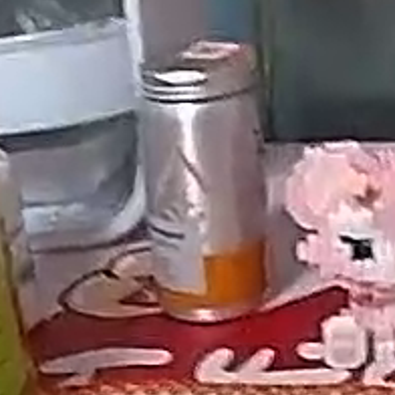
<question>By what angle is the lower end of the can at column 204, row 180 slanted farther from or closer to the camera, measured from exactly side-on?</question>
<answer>20° farther</answer>
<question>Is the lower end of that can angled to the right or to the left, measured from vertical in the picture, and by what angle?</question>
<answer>1° right</answer>
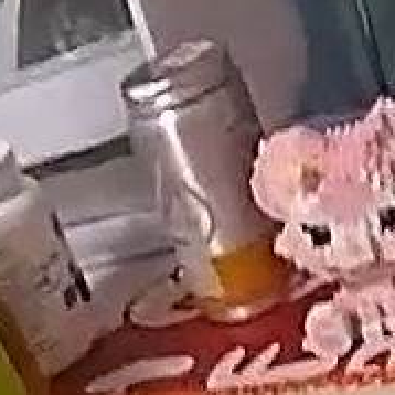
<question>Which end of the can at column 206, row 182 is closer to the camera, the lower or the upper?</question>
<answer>upper</answer>
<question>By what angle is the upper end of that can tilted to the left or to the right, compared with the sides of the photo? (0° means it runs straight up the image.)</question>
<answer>14° left</answer>
